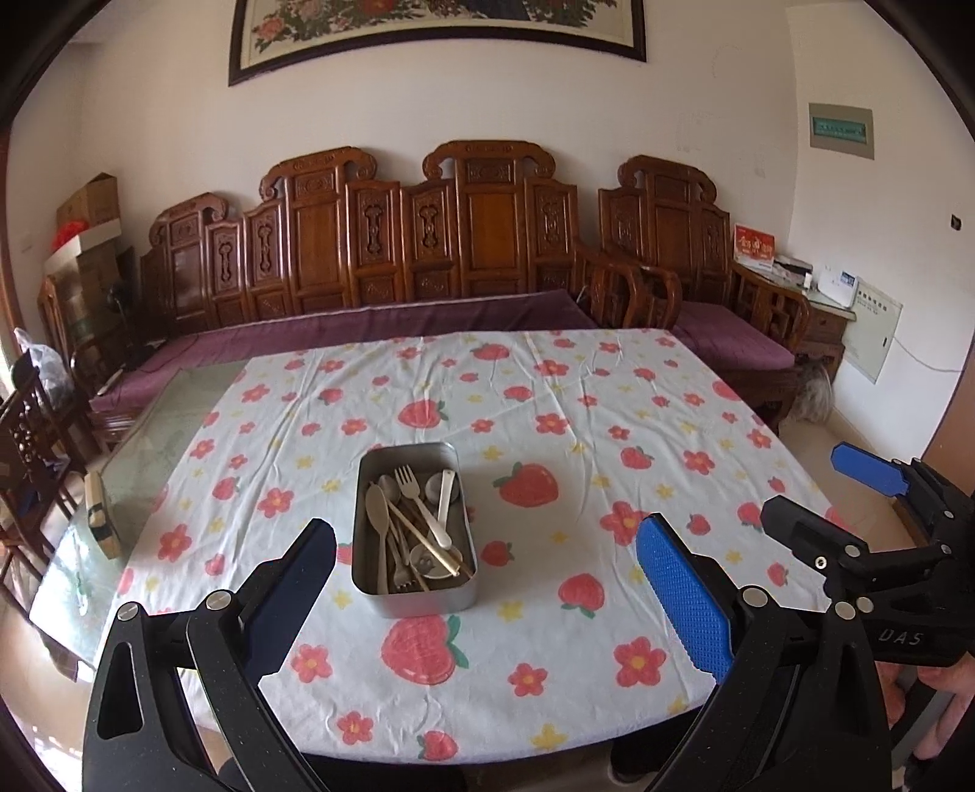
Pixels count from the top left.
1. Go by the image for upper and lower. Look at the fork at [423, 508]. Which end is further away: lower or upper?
The upper end.
